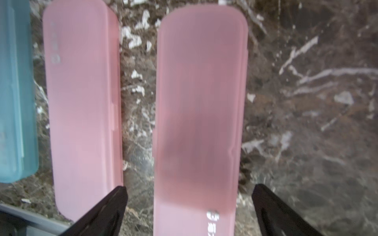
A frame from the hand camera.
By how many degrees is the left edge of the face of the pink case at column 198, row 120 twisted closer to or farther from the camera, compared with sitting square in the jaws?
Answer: Farther by 8 deg.
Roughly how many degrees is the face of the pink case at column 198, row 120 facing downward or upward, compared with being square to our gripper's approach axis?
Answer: Up by 23 deg.
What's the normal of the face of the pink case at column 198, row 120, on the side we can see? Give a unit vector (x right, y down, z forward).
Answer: (-0.13, 0.06, -0.99)
